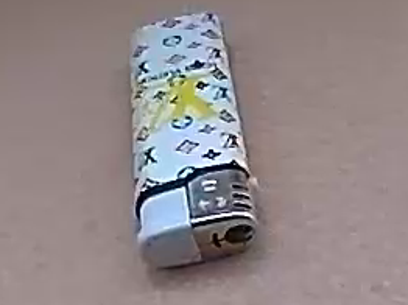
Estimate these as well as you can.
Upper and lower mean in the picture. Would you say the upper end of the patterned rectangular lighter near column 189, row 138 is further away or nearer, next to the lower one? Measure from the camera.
Further away.

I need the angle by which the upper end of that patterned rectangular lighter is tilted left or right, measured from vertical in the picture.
6 degrees left.

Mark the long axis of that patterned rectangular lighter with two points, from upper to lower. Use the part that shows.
column 176, row 15 and column 202, row 263

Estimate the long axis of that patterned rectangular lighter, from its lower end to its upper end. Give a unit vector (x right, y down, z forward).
x=-0.07, y=-0.62, z=0.78

